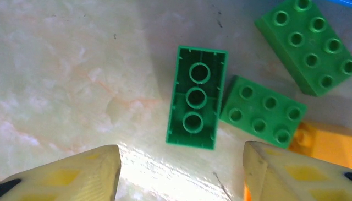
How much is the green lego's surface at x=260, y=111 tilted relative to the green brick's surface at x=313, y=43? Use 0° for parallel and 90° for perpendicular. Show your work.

Normal (right, down, forward): x=-0.10, y=0.15, z=-0.98
Other normal: x=-0.13, y=0.18, z=-0.98
Result: 2°

